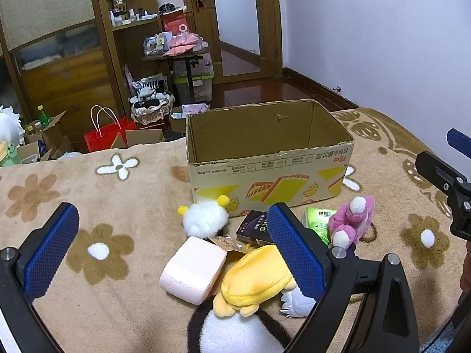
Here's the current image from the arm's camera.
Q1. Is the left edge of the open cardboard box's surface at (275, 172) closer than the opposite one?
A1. yes

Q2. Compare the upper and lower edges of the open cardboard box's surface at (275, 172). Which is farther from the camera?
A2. the lower edge

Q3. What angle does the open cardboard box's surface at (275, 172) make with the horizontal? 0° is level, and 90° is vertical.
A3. 88 deg

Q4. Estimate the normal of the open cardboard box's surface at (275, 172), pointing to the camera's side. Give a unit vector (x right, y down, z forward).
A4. [0.17, 0.68, -0.72]

